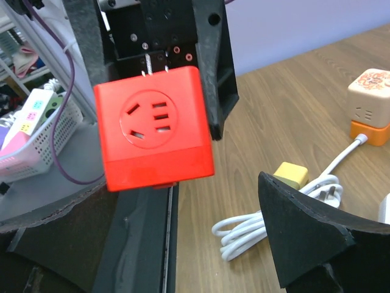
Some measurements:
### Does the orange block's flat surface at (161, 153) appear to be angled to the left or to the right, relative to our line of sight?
to the left

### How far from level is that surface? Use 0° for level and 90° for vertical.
46 degrees

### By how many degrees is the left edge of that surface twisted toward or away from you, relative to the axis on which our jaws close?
away from me by 7 degrees

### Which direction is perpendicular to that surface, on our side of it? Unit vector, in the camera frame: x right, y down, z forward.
x=-0.13, y=-0.07, z=-0.99

